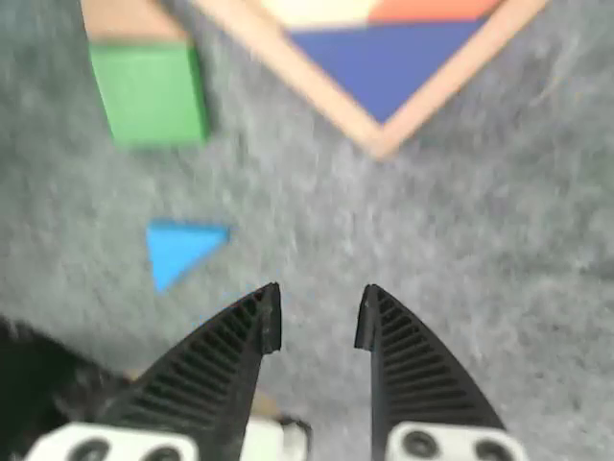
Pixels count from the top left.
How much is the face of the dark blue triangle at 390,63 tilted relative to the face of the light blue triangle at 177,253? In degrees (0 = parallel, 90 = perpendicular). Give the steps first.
Normal (right, down, forward): [-0.03, 0.46, -0.89]
Other normal: [-0.03, 0.50, -0.86]
Result: 3 degrees.
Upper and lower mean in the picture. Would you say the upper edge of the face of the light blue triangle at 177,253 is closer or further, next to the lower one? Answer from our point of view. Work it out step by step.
Normal (right, down, forward): [-0.03, 0.50, -0.86]
Result: Closer.
